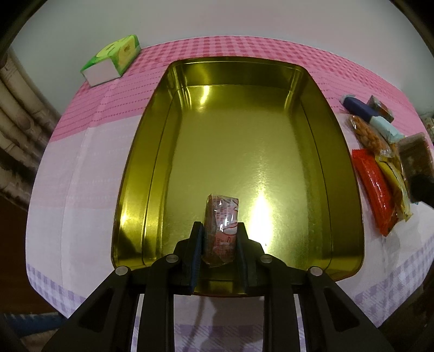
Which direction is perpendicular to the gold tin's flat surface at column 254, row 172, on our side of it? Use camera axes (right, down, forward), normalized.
[-0.04, -0.40, -0.91]

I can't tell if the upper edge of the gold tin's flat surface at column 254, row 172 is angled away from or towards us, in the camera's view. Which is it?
Away

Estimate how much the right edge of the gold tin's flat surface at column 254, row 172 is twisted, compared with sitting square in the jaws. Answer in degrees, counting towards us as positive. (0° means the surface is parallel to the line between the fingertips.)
3

